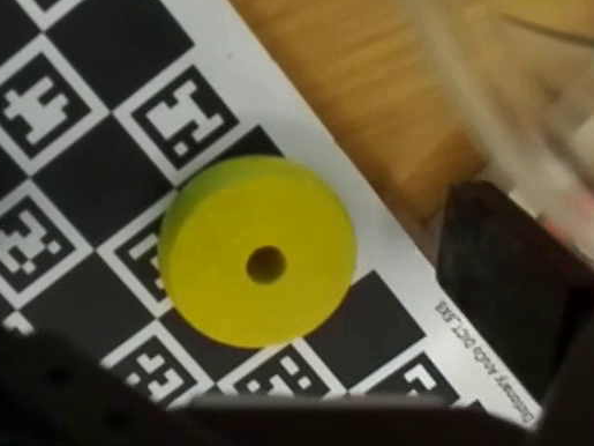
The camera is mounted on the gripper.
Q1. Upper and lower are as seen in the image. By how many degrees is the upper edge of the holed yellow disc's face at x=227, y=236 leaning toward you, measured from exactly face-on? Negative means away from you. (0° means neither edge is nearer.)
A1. 26

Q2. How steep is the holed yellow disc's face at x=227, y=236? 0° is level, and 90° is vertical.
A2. 1 degree

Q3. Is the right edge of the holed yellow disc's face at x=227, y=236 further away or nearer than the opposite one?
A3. Further away

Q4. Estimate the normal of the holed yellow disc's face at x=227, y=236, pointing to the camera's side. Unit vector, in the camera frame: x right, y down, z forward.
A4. (0.28, 0.41, -0.87)

